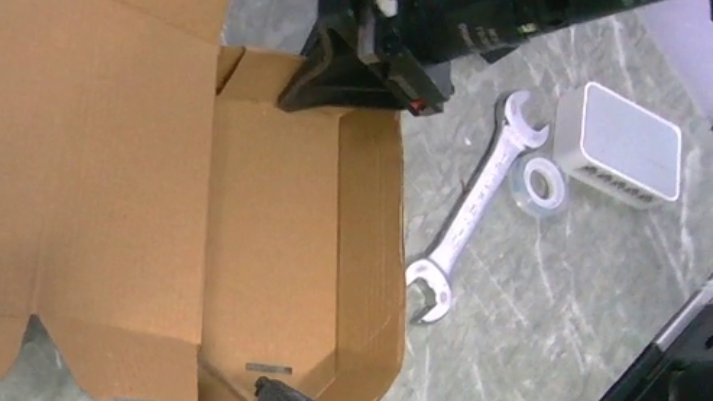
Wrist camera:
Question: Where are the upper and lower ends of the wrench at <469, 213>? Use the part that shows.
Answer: <539, 94> and <406, 318>

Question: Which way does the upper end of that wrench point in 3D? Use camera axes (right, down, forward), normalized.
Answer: x=0.41, y=-0.65, z=0.64

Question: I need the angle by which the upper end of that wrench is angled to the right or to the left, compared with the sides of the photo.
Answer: 31 deg right.

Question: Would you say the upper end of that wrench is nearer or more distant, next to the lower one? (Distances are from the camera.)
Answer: More distant.

